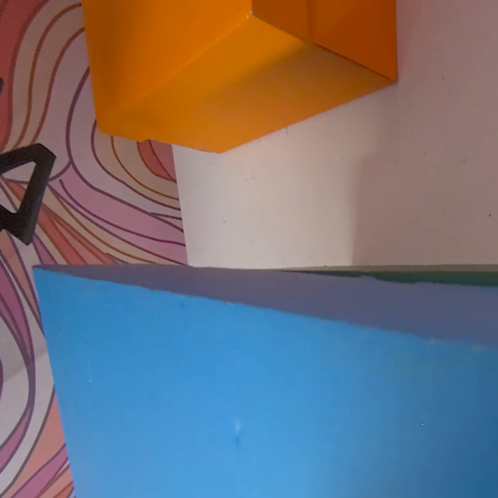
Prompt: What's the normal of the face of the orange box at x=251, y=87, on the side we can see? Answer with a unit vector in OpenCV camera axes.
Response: x=0.05, y=1.00, z=-0.07

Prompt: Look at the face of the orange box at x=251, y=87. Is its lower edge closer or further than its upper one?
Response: further

